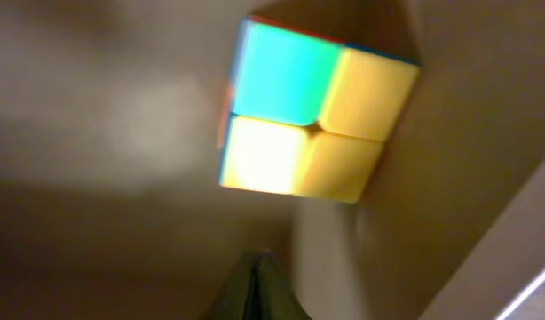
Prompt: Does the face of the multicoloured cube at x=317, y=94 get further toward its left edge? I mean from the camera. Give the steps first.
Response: Normal (right, down, forward): [0.21, 0.55, -0.81]
Result: Nope

